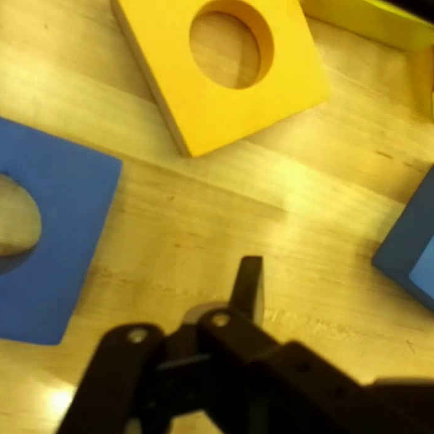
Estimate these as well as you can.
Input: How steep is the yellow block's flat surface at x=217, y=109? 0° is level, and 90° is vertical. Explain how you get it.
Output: Normal (right, down, forward): (0.24, 0.08, -0.97)
Up: (0.23, 0.11, -0.97)
Result: 2°
